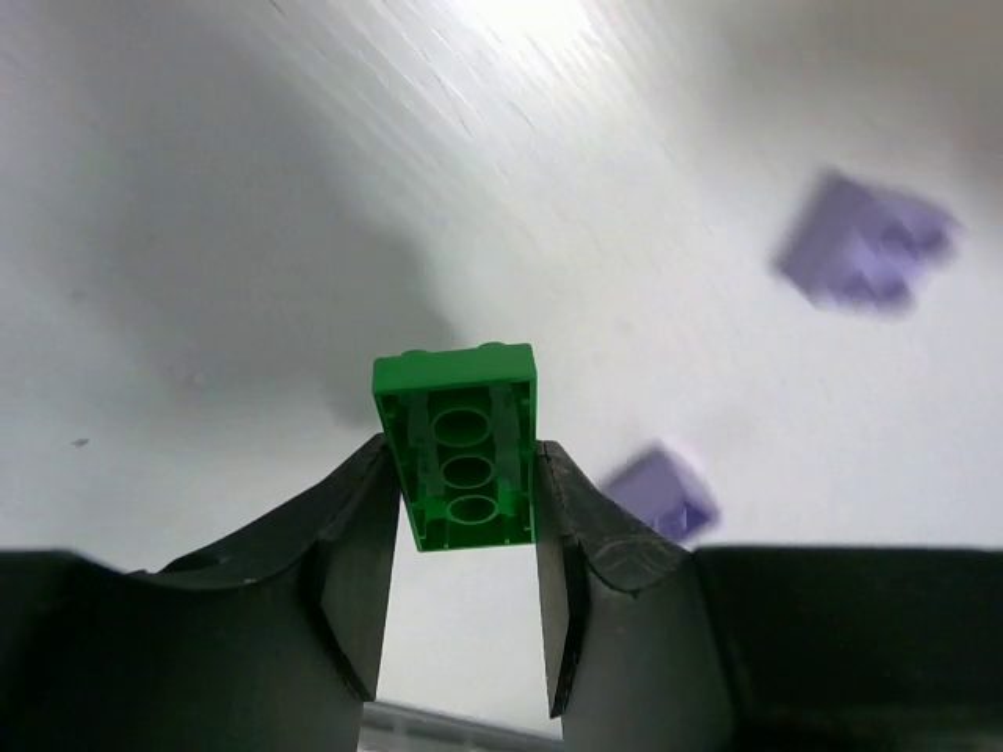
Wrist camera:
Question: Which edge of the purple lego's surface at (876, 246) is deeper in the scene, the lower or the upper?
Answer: the lower edge

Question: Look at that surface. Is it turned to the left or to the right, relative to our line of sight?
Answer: to the right

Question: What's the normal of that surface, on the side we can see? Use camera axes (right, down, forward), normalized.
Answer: x=0.19, y=0.66, z=-0.73

